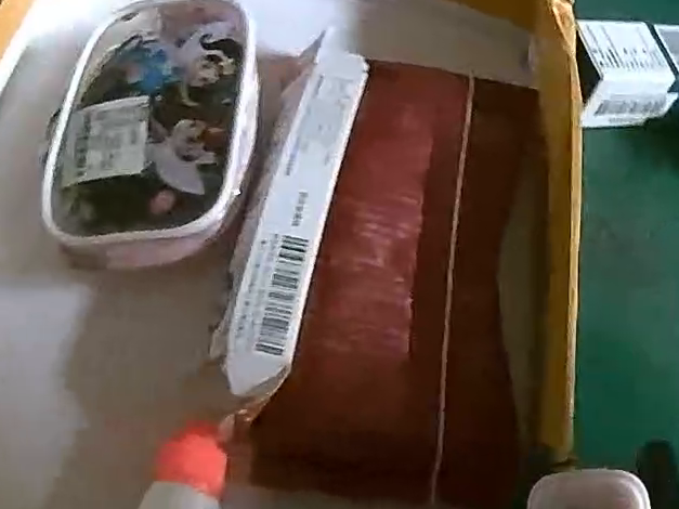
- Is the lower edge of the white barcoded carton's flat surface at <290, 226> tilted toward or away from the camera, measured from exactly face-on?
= Toward.
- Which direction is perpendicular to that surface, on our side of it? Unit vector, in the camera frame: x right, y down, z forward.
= [0.05, -0.45, -0.89]
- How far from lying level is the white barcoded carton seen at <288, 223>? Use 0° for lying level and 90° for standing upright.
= 0°.
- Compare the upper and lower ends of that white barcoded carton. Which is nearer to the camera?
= Lower.
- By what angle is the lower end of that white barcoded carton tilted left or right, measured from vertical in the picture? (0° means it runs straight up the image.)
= 16° left.
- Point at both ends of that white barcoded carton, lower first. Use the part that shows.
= <245, 401> and <345, 49>
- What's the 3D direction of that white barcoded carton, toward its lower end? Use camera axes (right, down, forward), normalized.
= [-0.20, 0.87, -0.45]
